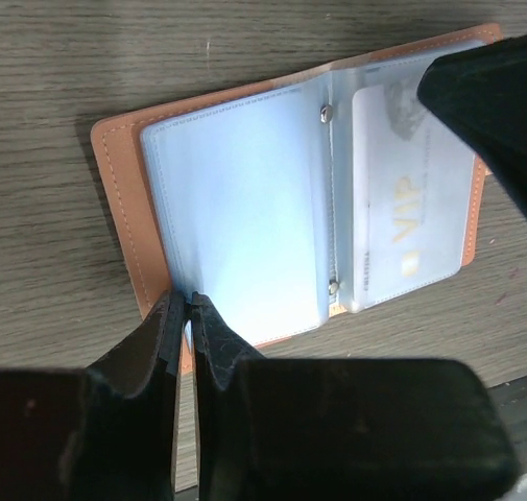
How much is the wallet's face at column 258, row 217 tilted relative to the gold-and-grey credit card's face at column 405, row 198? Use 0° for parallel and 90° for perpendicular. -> 5 deg.
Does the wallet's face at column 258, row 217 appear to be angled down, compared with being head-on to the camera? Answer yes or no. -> Yes.
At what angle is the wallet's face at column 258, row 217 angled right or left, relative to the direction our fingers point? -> 14 deg right.
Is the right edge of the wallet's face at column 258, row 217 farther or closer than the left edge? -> Farther.
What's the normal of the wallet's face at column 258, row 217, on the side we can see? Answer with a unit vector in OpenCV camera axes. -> x=0.38, y=0.39, z=-0.84
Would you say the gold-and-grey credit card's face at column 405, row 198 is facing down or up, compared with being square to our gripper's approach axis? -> Up.
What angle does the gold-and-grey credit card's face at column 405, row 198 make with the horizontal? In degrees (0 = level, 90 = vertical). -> 1 deg.
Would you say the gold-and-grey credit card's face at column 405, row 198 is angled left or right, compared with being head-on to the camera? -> Right.
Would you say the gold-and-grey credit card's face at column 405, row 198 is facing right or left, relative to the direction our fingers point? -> Right.
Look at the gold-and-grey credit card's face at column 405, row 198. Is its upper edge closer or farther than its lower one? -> Closer.
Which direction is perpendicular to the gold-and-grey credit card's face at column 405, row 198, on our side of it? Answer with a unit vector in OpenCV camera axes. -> x=0.45, y=0.37, z=-0.81
